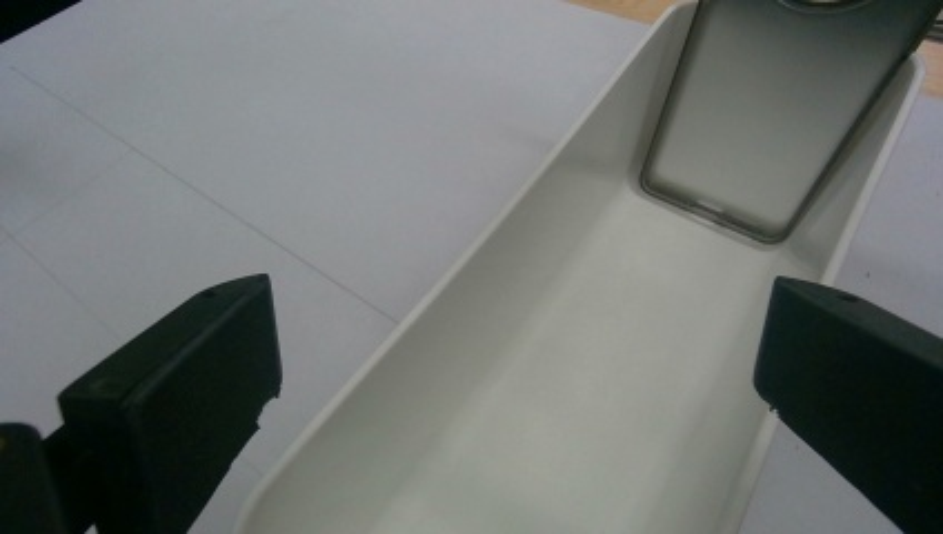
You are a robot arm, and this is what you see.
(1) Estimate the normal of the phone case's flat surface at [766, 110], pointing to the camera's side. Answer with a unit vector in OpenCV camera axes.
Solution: [-0.61, 0.55, -0.57]
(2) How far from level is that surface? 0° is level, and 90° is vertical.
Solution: 76°
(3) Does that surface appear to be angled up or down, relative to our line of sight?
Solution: down
